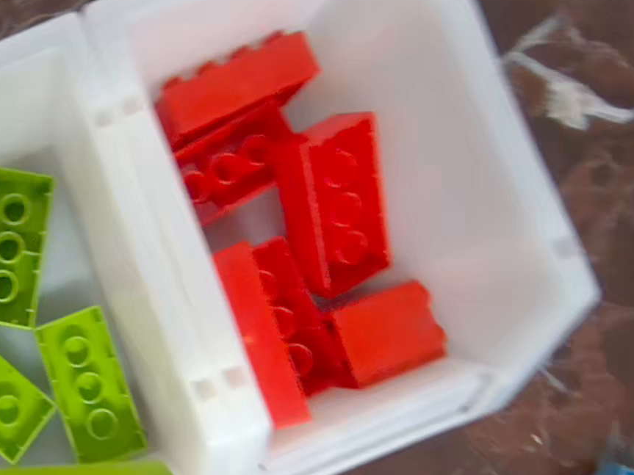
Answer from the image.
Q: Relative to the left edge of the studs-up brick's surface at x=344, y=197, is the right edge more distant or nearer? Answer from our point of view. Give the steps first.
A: Normal (right, down, forward): [0.56, 0.24, -0.79]
Result: More distant
